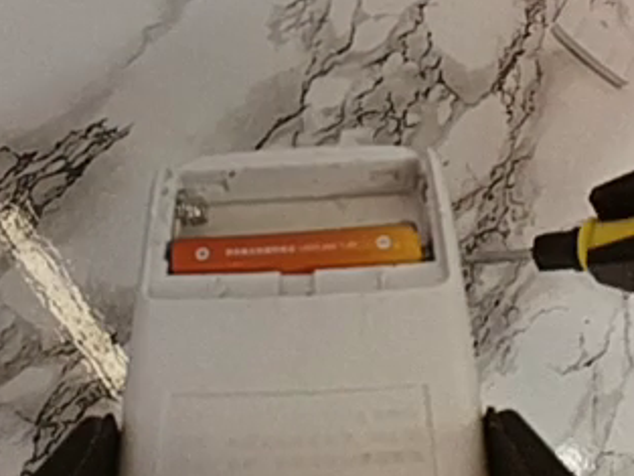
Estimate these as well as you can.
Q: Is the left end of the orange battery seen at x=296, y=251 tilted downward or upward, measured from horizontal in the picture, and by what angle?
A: down by 3 degrees
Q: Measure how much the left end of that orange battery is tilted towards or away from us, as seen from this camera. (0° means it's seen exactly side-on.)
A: away by 6 degrees
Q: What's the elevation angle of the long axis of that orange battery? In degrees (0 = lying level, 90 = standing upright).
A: 21 degrees
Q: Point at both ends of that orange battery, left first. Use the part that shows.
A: x=170, y=257 and x=422, y=242
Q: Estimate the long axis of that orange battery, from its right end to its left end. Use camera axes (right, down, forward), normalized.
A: (-1.00, 0.06, 0.08)
